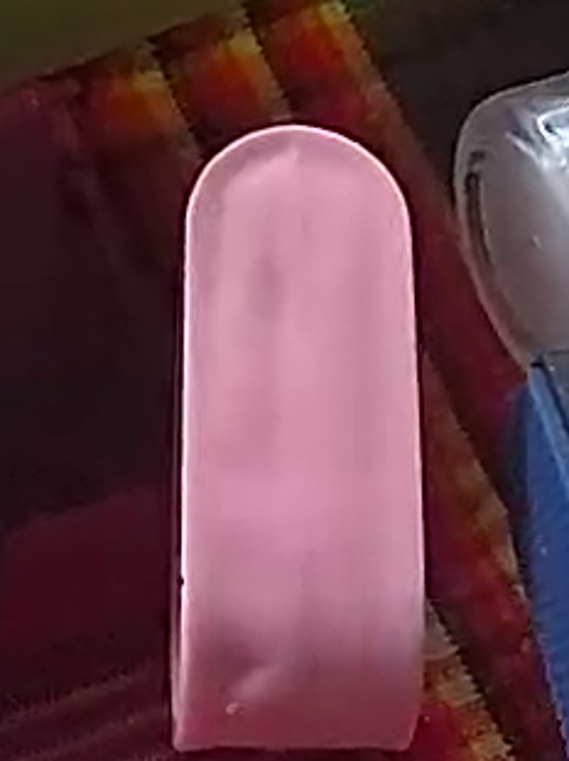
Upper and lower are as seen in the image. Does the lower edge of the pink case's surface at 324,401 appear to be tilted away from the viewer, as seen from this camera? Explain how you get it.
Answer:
Normal (right, down, forward): [0.14, -0.25, -0.96]
Result: Nope
